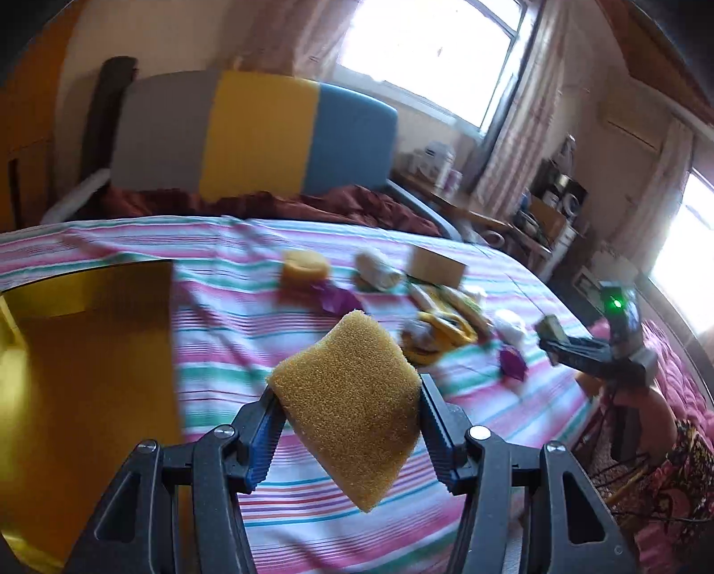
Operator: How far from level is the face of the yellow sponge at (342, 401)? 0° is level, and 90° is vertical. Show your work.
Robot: Normal (right, down, forward): x=0.13, y=-0.50, z=-0.86
Up: x=0.29, y=-0.80, z=-0.52
Result: 28°.
